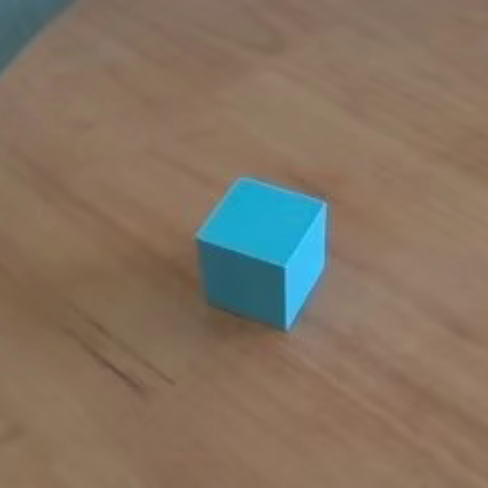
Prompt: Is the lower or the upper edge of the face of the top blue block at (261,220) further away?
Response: The upper edge

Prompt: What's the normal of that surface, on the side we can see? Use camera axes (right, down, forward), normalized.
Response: x=-0.05, y=-0.70, z=-0.71

